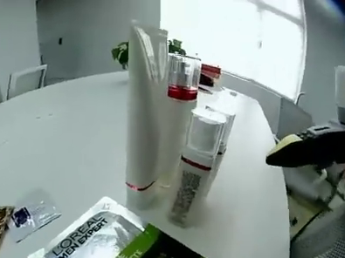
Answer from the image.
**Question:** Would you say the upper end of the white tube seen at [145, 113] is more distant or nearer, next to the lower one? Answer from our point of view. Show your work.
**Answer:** Ends: upper [147, 22]; lower [139, 207]
Axis, lower to upper (right, down, forward): [0.15, -0.90, -0.40]
Result: Nearer

